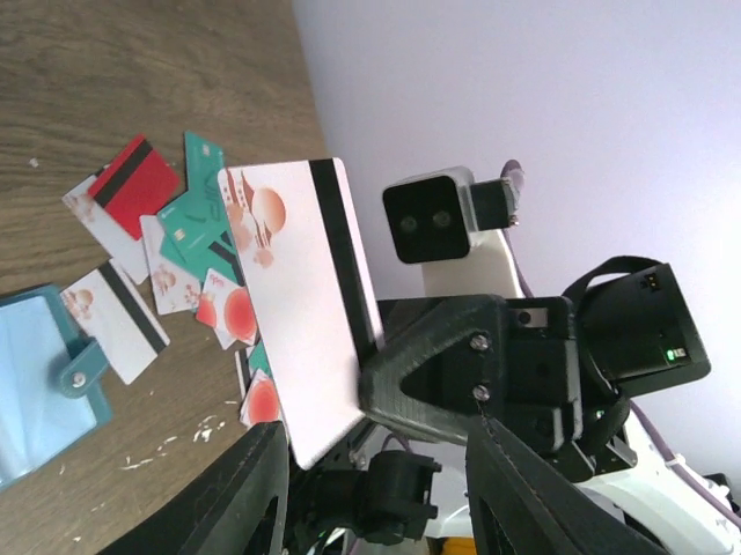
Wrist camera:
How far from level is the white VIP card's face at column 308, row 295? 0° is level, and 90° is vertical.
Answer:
15°
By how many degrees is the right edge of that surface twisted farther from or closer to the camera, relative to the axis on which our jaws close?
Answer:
farther by 52°
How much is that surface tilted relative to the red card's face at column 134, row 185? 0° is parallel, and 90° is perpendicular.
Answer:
16°
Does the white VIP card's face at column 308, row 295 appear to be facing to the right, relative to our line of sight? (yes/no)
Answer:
yes
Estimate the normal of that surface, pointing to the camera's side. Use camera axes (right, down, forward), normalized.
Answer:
(0.78, -0.10, -0.62)
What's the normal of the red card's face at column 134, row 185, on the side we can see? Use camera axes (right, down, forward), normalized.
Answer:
(0.91, -0.16, -0.39)
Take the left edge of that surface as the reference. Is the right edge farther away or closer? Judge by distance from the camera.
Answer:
farther away
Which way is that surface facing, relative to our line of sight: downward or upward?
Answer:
up
